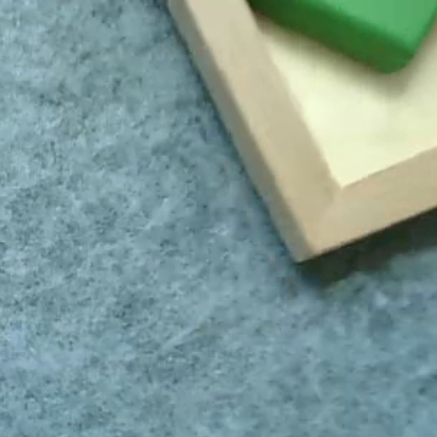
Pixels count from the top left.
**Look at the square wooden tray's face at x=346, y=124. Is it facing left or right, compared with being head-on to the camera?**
right

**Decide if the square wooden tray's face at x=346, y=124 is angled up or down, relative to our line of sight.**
up

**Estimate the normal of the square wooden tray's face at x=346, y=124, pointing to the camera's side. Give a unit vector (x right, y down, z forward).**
[0.24, -0.24, -0.94]

